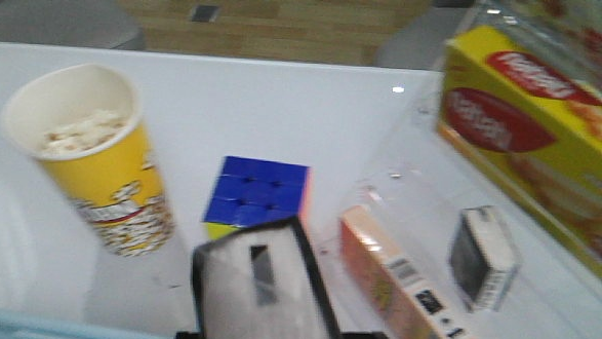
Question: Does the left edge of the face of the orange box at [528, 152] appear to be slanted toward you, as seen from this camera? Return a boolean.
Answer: False

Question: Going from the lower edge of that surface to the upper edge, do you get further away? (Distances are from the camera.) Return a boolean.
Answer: False

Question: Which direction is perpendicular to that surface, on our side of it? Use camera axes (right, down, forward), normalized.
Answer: (-0.84, 0.43, -0.33)

